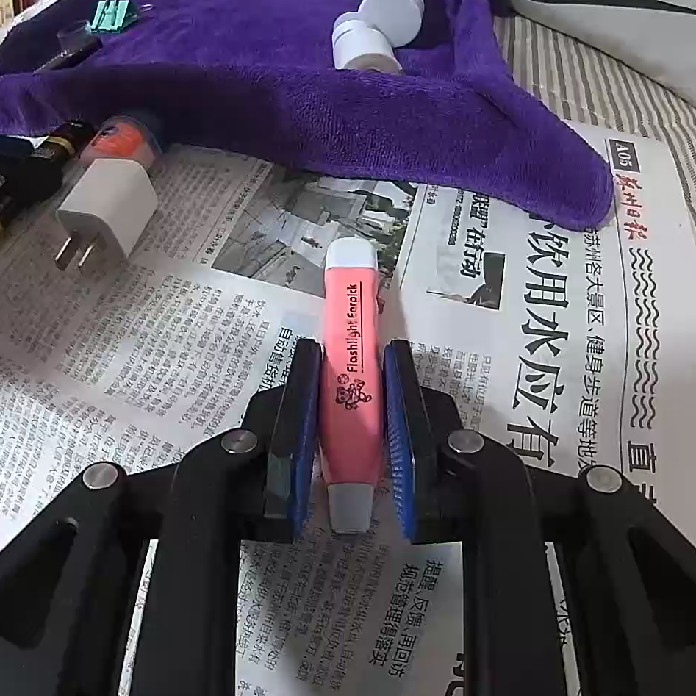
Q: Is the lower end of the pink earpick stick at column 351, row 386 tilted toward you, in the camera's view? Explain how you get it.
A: Ends: lower column 352, row 533; upper column 350, row 237
Axis, upper to lower (right, down, forward): x=0.00, y=0.90, z=-0.44
Result: Yep.
